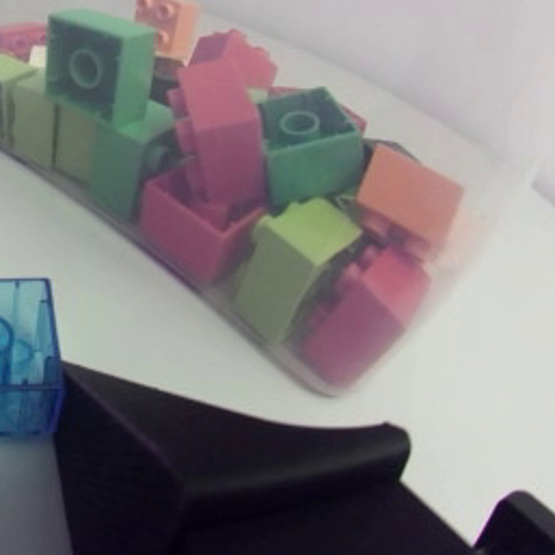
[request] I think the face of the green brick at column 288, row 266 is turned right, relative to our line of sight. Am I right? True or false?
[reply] False
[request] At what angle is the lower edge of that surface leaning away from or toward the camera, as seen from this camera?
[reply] 29° away from the camera
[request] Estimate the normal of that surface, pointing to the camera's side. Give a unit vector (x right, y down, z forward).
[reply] (-0.48, 0.45, -0.75)
